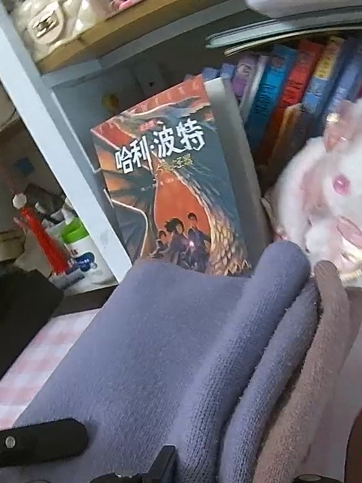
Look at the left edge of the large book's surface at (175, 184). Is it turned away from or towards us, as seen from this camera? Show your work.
Normal (right, down, forward): (-0.64, 0.30, -0.71)
Result: Away.
